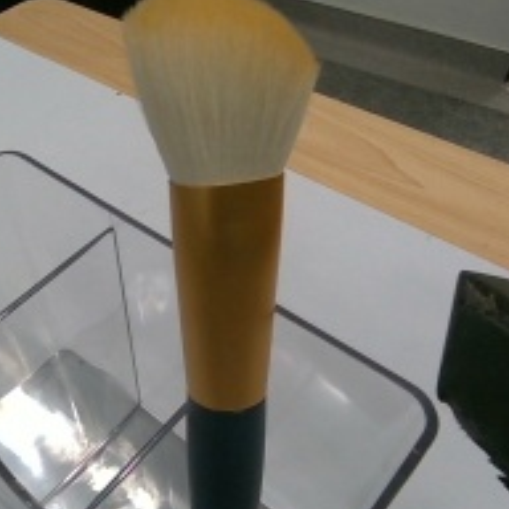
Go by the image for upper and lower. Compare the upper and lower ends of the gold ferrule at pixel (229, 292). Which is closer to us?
the upper end
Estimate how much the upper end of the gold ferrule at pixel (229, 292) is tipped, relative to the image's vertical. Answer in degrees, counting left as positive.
-1
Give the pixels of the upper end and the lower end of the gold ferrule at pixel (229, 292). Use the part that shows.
(230, 176) and (227, 410)
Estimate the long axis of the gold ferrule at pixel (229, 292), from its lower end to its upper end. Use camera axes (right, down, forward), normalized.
[0.02, -0.96, -0.28]
